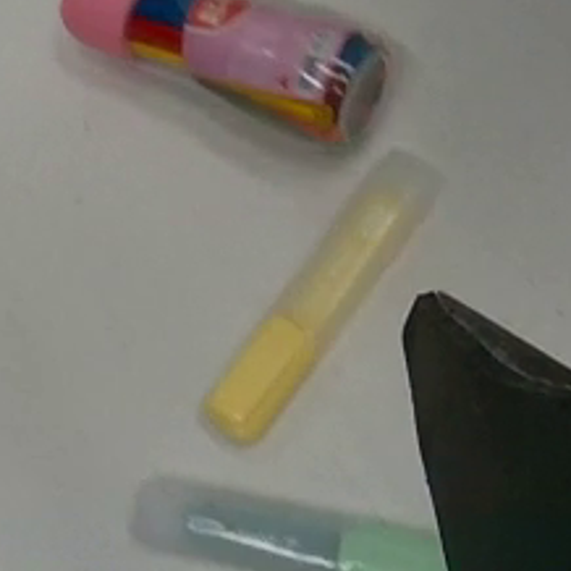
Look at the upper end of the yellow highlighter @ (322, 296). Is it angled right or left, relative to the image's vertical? right
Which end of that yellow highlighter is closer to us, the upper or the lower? the lower end
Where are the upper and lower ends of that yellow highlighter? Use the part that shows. (423, 160) and (221, 432)
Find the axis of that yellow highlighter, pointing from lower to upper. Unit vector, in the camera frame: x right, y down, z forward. x=0.59, y=-0.79, z=0.15
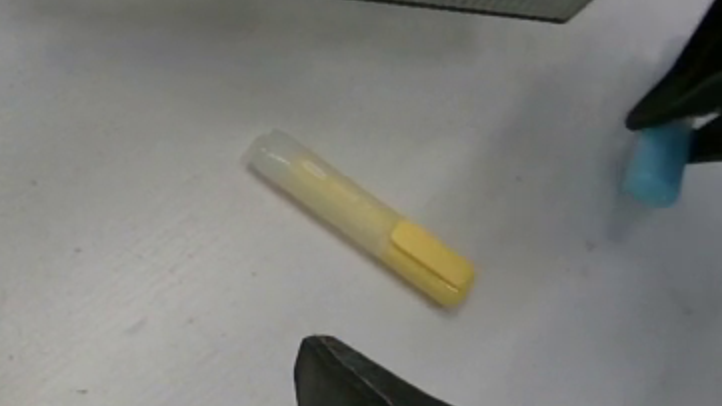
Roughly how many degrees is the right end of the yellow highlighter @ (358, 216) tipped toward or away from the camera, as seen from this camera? away from the camera by 1 deg
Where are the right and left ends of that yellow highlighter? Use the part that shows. (469, 294) and (253, 143)
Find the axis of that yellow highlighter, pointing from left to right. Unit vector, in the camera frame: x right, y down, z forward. x=0.81, y=0.59, z=0.02
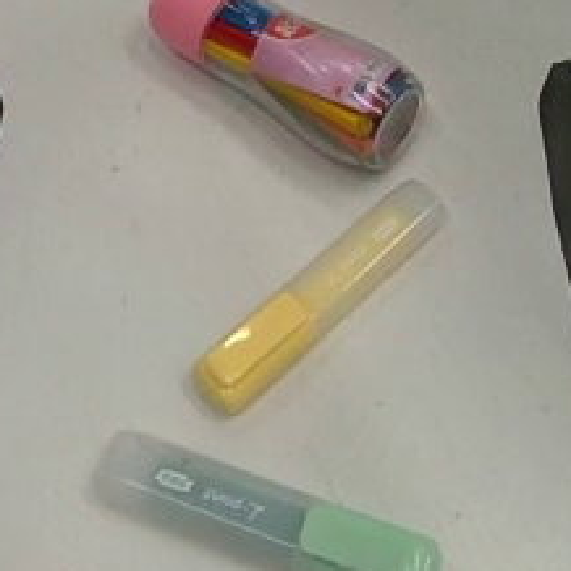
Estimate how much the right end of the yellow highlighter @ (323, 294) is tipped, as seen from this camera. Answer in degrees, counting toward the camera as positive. -21
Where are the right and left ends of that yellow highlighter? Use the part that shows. (434, 194) and (206, 398)
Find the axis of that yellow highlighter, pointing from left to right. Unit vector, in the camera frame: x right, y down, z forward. x=0.73, y=-0.60, z=0.33
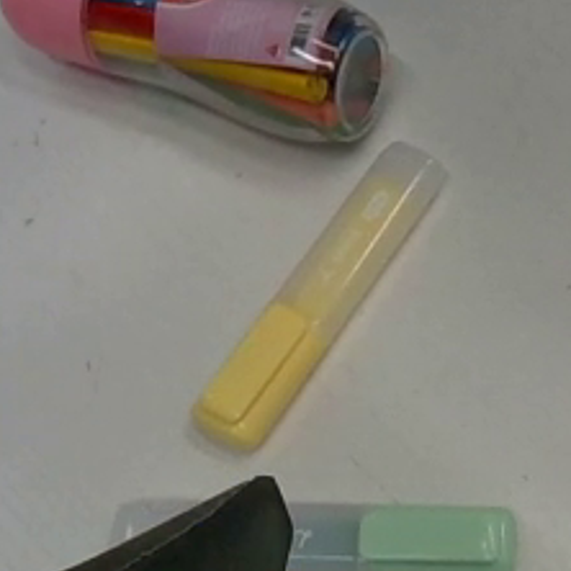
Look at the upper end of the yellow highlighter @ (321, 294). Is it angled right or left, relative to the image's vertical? right
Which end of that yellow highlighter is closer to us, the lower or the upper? the lower end
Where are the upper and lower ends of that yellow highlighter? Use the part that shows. (422, 150) and (219, 442)
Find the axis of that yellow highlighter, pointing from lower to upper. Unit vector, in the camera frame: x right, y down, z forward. x=0.53, y=-0.76, z=0.38
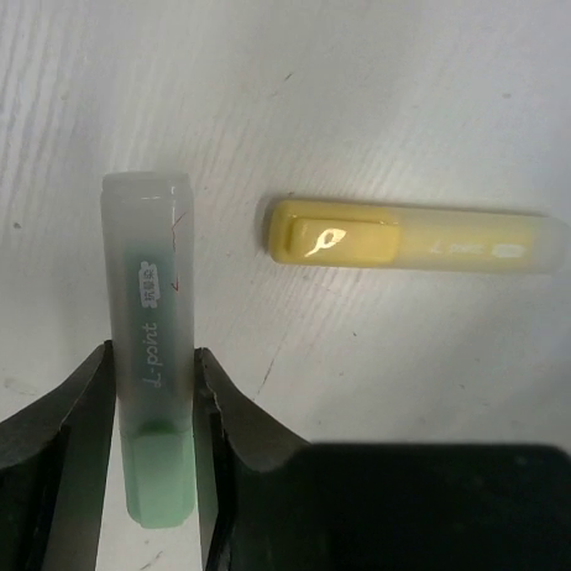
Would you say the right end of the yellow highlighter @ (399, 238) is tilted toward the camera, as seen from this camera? nope
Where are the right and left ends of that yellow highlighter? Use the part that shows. (567, 248) and (265, 230)
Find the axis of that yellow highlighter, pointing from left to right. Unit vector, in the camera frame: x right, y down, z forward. x=0.92, y=0.04, z=0.39
